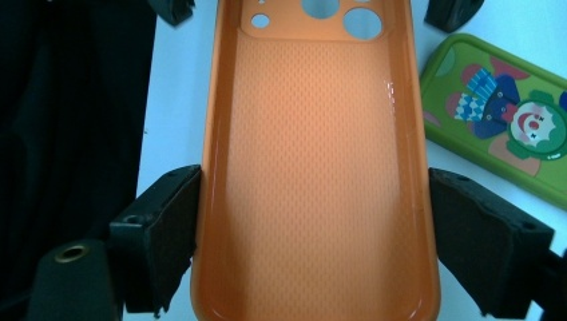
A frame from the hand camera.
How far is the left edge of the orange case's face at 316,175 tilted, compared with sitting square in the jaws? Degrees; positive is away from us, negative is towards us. 0
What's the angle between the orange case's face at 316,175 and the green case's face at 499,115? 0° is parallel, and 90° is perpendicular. 2 degrees
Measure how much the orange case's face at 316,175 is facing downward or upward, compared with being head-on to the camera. 11 degrees up
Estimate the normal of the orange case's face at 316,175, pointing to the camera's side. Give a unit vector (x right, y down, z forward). [0.02, -0.24, -0.97]
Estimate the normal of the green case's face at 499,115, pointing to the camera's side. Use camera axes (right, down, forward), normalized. [-0.02, -0.23, -0.97]
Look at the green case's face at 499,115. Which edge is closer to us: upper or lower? lower
